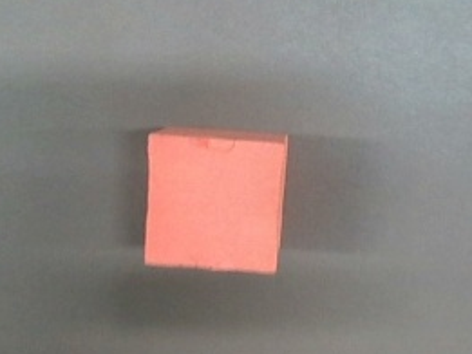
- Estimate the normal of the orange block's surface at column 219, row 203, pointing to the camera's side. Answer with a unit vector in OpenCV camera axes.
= (-0.13, 0.09, -0.99)
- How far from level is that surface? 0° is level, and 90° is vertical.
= 3 degrees.
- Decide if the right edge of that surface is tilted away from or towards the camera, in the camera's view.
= Towards.
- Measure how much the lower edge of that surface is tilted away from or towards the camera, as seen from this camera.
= Away by 8 degrees.
